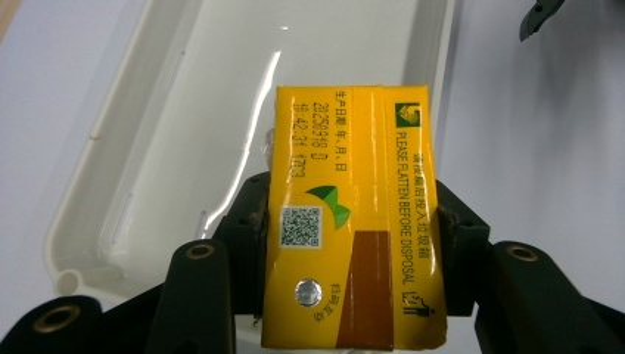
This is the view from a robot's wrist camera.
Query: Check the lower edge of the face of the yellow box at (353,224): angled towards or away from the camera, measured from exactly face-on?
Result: Towards the camera.
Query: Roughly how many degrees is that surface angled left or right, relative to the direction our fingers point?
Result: 2° left.
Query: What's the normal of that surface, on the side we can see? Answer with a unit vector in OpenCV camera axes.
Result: x=-0.03, y=-0.29, z=-0.96
